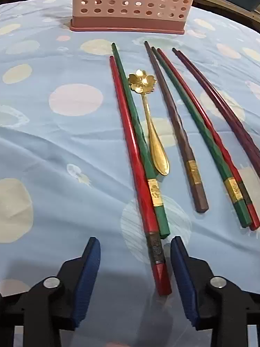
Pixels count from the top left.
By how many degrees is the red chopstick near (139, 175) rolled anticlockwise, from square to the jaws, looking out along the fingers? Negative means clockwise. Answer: 14
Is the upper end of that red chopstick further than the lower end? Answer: Yes.
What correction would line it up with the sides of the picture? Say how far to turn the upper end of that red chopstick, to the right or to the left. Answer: Turn it to the right by 13 deg.
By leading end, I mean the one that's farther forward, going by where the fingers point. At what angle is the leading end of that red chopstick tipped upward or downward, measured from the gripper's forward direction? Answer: Upward by 49 deg.
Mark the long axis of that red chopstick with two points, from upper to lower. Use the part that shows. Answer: (111, 56) and (165, 295)
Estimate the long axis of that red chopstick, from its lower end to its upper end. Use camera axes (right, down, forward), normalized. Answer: (-0.18, -0.86, 0.47)
